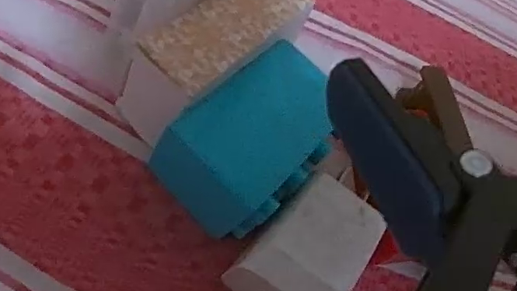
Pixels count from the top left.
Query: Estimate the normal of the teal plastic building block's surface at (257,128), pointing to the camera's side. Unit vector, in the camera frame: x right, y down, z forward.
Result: [0.40, -0.42, -0.82]
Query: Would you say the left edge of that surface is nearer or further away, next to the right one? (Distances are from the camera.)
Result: nearer
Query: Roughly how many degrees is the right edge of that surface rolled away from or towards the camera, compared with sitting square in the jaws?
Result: away by 10 degrees
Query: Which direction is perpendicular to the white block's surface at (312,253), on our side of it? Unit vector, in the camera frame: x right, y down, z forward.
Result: [0.39, -0.44, -0.81]
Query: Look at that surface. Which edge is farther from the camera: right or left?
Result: right
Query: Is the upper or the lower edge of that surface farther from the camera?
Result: upper
